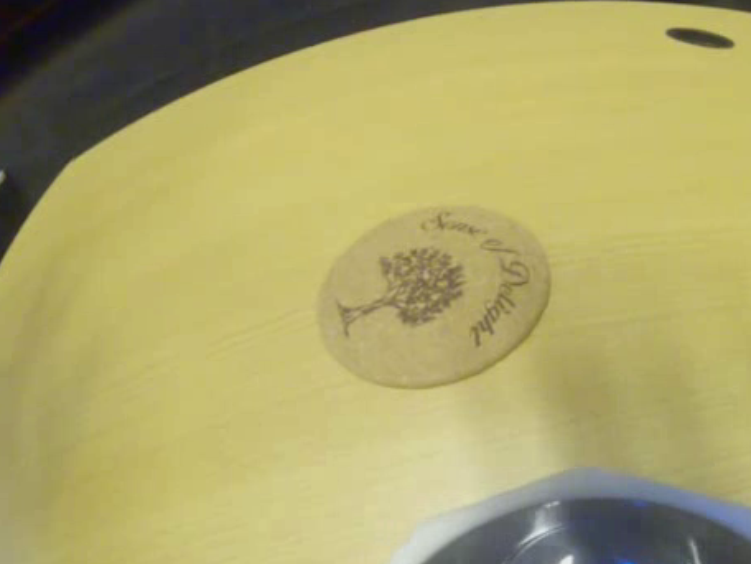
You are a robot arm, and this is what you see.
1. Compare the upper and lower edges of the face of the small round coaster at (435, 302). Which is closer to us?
Lower.
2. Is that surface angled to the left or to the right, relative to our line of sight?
Left.
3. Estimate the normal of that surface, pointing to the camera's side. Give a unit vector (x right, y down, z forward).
x=-0.33, y=-0.57, z=-0.75
